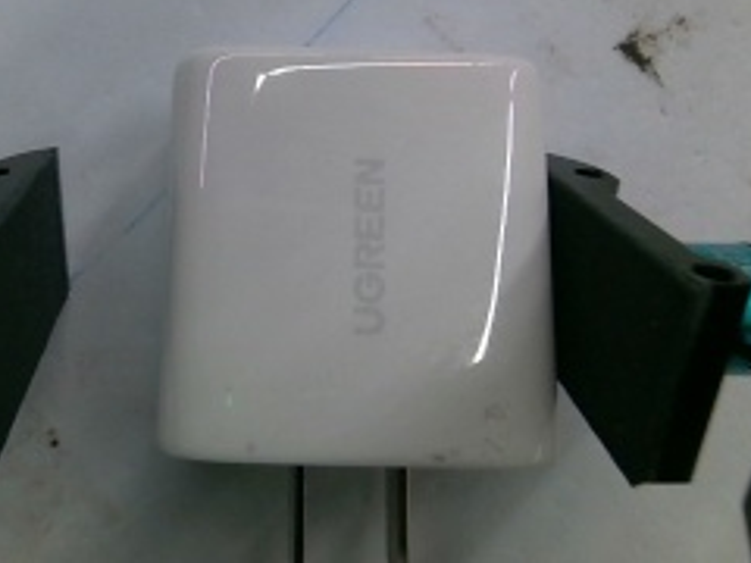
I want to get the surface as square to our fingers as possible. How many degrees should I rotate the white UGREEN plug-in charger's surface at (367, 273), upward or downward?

turn it downward by 29°

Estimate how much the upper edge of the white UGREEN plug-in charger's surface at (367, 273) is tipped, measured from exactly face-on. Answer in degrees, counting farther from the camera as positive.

4

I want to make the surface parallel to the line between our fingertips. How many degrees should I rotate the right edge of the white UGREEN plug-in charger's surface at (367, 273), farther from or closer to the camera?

turn it farther from the camera by 1°

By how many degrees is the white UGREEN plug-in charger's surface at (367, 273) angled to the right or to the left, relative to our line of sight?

to the right by 11°

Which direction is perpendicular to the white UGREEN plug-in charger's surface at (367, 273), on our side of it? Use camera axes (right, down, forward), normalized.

x=0.20, y=-0.06, z=-0.98

